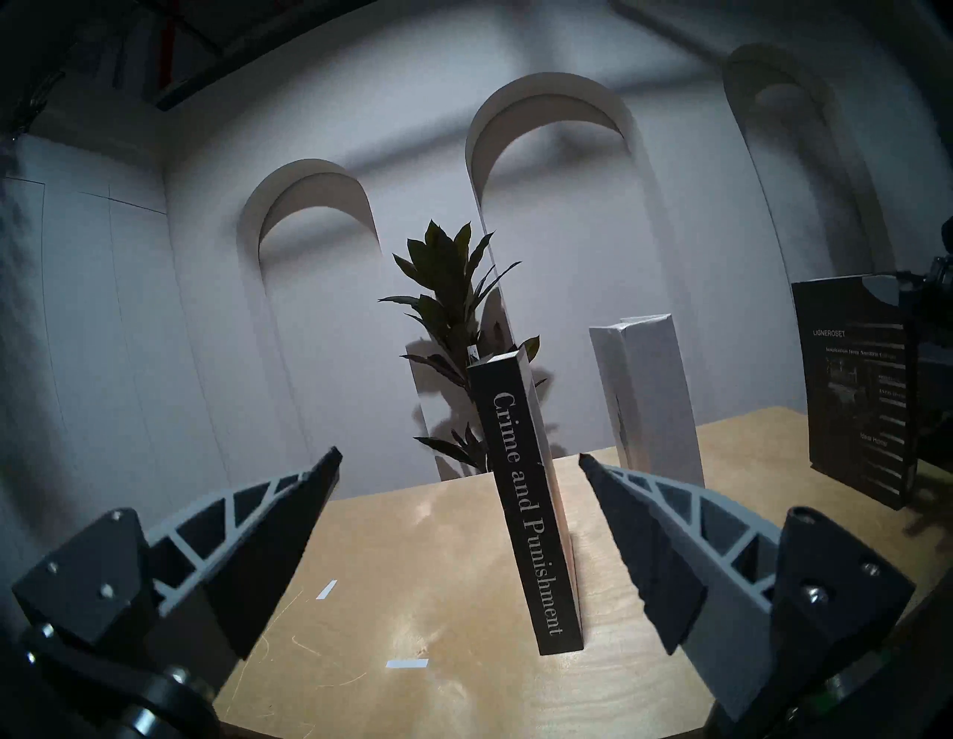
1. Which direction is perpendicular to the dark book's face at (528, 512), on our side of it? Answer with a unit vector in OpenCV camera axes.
[-0.11, 0.10, -0.99]
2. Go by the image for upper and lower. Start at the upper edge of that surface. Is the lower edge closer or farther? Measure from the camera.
farther
